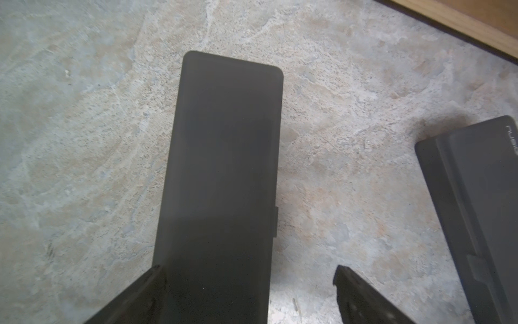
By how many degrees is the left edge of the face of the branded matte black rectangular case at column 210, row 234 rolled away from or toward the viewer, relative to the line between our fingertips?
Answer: 8° toward
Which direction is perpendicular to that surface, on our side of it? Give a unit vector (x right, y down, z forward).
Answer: x=0.17, y=-0.24, z=-0.96
